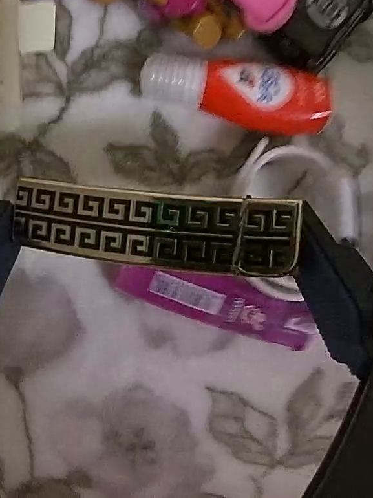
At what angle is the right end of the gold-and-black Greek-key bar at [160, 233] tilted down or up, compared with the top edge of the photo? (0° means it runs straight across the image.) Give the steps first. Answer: Ends: right [311, 244]; left [11, 209]
Result: 7° down.
